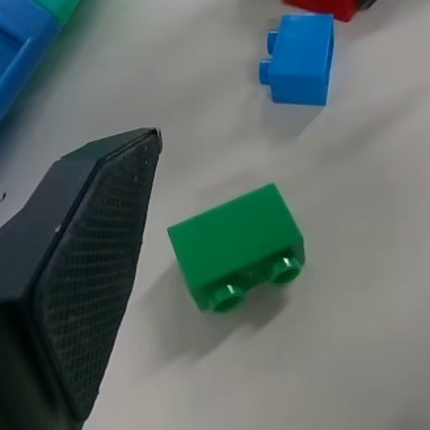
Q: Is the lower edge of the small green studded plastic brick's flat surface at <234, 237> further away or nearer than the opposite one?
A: nearer
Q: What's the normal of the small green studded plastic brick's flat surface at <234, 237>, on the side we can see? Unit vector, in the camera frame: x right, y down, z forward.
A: [-0.24, -0.47, -0.85]
